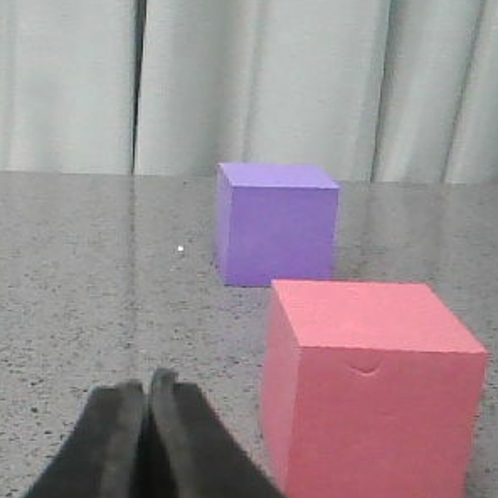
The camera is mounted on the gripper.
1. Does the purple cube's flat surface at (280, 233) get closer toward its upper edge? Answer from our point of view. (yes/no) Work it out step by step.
Normal (right, down, forward): [0.15, 0.33, -0.93]
Result: yes
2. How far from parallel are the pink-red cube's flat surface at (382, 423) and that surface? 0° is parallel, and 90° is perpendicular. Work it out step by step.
Normal (right, down, forward): [0.08, 0.35, -0.93]
Other normal: [0.15, 0.33, -0.93]
Result: 4°
